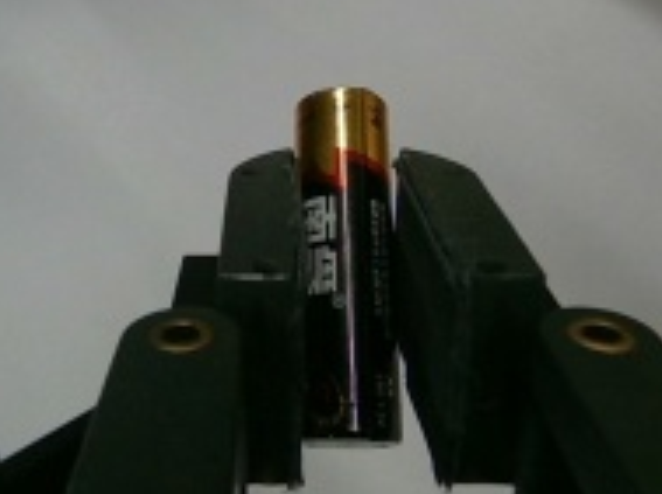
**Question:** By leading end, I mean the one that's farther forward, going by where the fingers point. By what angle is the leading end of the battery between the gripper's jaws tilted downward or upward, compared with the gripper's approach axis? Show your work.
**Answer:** Ends: upper 343,88; lower 349,443
Axis, lower to upper (right, down, forward): (0.00, -0.91, 0.42)
Fingers: (-0.06, -0.40, 0.91)
Result: 41° upward.

